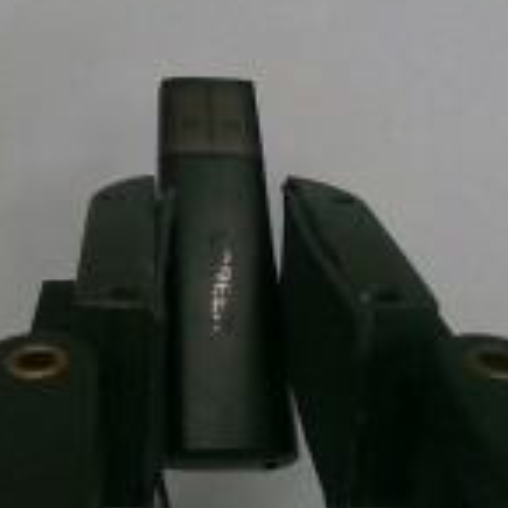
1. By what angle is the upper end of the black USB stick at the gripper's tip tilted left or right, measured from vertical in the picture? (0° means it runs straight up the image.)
left by 5°
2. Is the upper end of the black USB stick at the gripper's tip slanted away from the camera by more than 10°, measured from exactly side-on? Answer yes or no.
yes
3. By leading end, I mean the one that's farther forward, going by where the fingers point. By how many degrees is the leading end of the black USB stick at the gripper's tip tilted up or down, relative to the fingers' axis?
up by 45°
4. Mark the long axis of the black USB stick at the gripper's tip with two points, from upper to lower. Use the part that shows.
(204, 76) and (237, 468)
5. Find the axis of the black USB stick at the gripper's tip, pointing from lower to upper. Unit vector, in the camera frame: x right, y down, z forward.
(-0.09, -0.92, 0.38)
